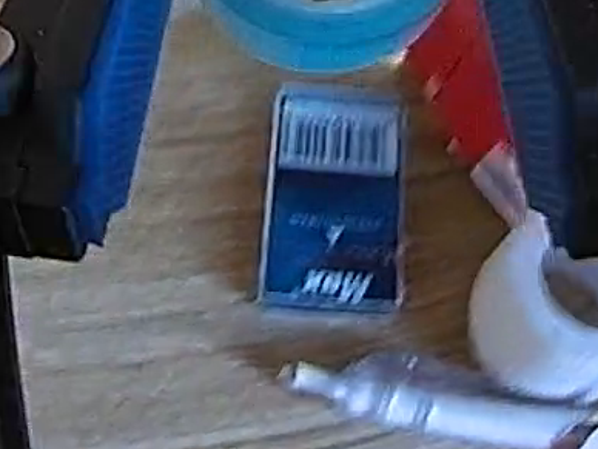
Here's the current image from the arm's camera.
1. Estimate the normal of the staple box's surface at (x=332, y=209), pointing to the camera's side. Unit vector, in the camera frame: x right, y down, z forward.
[0.07, -0.26, -0.96]
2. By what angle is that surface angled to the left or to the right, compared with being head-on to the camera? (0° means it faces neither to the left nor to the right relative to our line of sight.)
6° right
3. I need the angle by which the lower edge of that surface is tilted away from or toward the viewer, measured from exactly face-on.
16° toward
